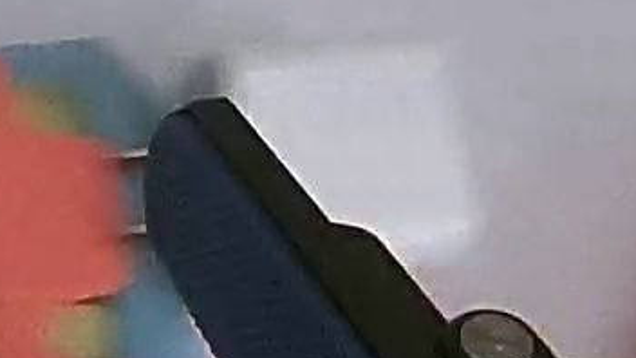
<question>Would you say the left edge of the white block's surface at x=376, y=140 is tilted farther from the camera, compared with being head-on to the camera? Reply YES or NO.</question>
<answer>NO</answer>
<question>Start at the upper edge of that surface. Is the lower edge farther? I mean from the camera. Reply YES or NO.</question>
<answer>NO</answer>
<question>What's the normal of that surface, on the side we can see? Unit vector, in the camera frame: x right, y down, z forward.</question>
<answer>(0.49, -0.25, -0.84)</answer>
